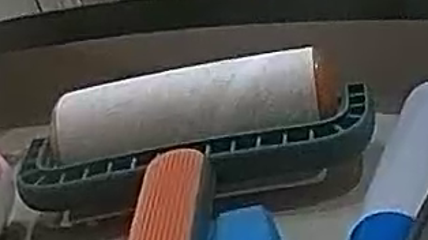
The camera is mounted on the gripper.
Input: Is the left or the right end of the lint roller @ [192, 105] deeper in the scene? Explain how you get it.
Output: Ends: left [47, 137]; right [338, 81]
Axis, right to left (right, down, forward): [-0.97, 0.17, 0.17]
Result: Left
